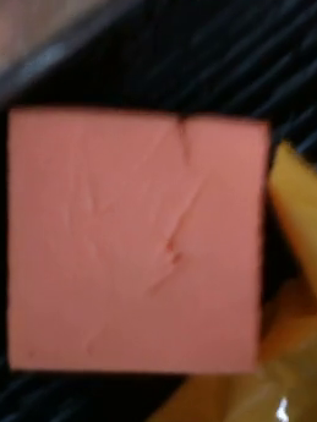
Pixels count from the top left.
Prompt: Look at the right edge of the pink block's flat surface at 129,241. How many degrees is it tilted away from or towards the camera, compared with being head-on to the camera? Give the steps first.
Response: Normal (right, down, forward): x=0.11, y=-0.03, z=-0.99
Result: Away from the camera by 4°

